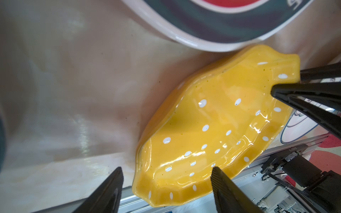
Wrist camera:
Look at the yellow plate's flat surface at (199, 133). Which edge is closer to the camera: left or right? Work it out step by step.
Normal (right, down, forward): [0.35, 0.49, -0.80]
Result: The left edge
